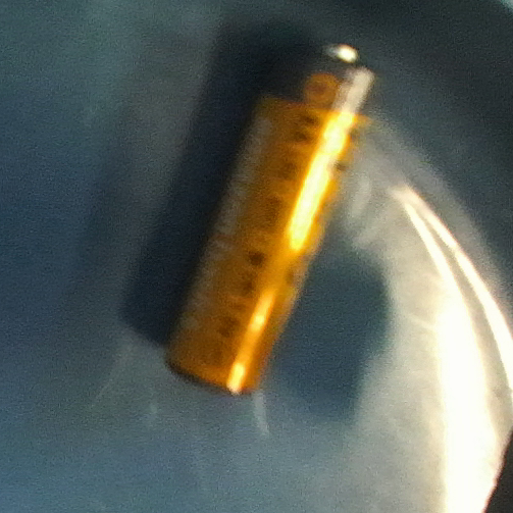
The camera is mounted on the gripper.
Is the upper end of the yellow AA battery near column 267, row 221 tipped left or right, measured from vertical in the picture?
Right
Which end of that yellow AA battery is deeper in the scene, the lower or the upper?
The lower end
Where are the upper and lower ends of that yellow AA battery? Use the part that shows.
column 330, row 42 and column 209, row 385
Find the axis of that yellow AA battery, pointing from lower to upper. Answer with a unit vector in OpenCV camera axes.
x=0.28, y=-0.93, z=-0.22
